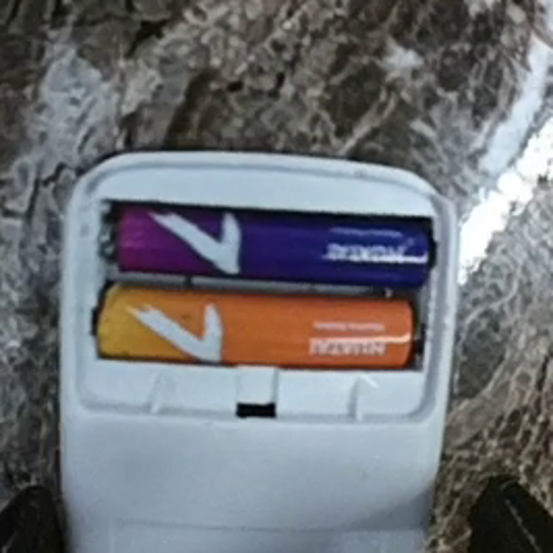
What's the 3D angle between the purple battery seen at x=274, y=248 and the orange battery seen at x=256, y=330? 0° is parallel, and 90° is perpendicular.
1 degree

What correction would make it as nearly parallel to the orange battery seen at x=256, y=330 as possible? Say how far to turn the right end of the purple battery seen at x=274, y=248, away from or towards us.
0 degrees

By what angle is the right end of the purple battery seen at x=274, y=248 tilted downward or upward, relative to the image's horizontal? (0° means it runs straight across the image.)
down by 4 degrees

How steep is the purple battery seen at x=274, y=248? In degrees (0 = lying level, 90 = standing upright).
1 degree

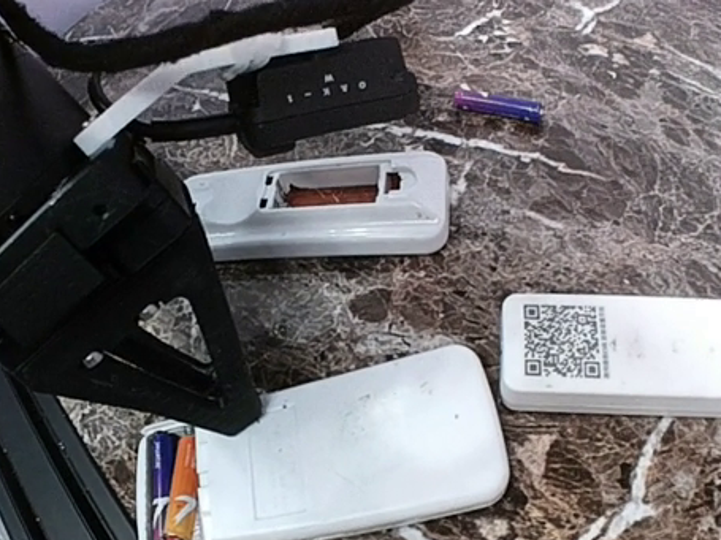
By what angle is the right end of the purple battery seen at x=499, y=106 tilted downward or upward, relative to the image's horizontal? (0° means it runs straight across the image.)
down by 10 degrees

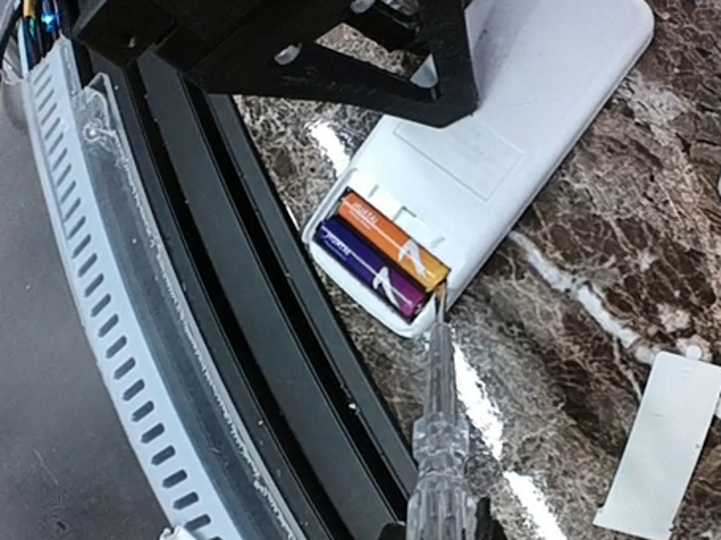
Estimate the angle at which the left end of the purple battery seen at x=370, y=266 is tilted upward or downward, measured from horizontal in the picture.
up by 40 degrees

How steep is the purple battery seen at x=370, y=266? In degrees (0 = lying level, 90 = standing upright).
1 degree

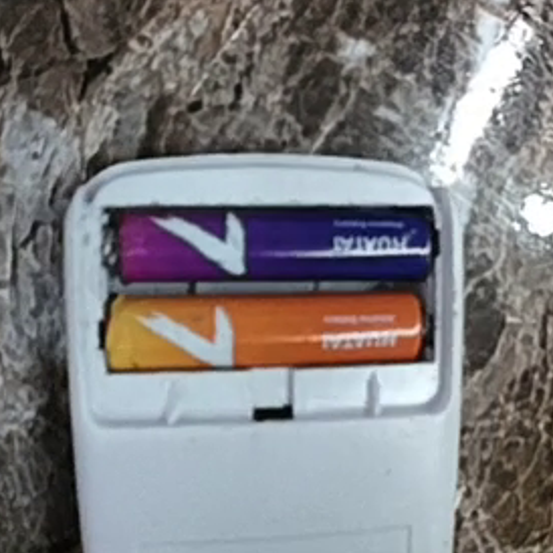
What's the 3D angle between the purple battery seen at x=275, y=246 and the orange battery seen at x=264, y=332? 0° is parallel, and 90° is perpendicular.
1 degree

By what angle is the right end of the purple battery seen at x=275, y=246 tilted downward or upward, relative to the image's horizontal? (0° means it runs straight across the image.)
up by 1 degree

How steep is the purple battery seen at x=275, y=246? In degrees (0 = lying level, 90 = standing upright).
0 degrees

